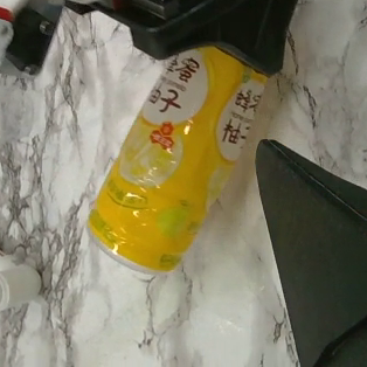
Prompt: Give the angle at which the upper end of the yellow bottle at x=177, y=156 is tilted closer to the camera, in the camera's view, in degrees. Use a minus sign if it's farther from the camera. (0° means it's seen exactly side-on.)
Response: 0

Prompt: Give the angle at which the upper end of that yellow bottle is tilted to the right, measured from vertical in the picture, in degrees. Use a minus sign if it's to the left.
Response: 25

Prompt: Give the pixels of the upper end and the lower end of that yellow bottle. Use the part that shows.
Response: x=225, y=53 and x=126, y=264

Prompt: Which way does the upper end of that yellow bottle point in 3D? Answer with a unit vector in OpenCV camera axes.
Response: x=0.43, y=-0.90, z=-0.04

